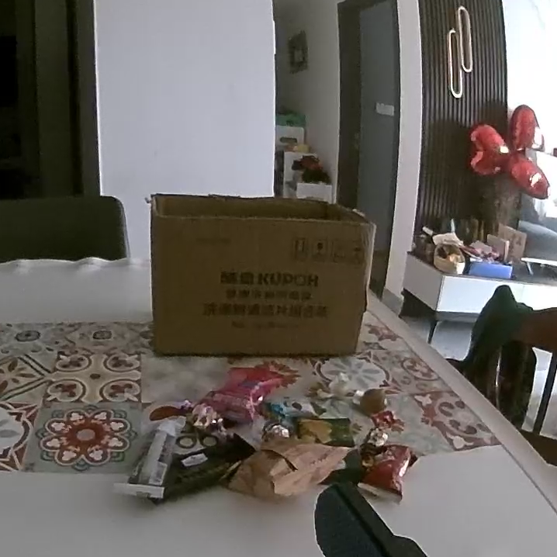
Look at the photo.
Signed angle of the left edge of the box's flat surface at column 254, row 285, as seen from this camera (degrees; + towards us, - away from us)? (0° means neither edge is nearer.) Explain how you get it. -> Normal (right, down, forward): [0.22, 0.33, -0.92]
Result: 10
